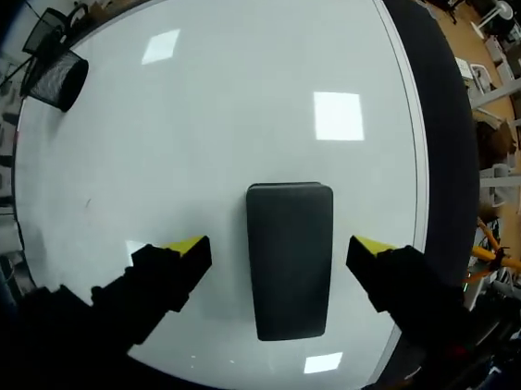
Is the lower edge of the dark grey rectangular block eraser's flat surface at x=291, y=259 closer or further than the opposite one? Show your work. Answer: Normal (right, down, forward): [-0.04, 0.09, -1.00]
Result: Further.
